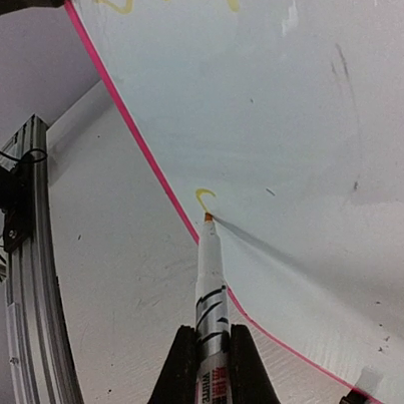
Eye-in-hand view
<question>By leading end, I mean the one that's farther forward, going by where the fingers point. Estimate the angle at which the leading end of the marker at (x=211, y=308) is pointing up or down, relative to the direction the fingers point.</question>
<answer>2° down.</answer>
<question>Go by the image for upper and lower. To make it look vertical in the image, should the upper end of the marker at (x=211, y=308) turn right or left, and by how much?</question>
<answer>Turn it 1° right.</answer>
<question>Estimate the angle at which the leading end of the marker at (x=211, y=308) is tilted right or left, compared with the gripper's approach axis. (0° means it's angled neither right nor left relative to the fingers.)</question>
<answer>1° left.</answer>
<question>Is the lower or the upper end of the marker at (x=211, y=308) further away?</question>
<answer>Upper.</answer>
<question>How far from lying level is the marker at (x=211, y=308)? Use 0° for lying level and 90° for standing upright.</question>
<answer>24°.</answer>
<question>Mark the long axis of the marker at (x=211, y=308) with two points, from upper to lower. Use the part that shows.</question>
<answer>(x=209, y=212) and (x=213, y=403)</answer>
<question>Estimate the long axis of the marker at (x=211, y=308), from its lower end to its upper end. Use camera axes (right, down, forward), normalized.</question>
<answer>[0.01, -0.52, 0.86]</answer>
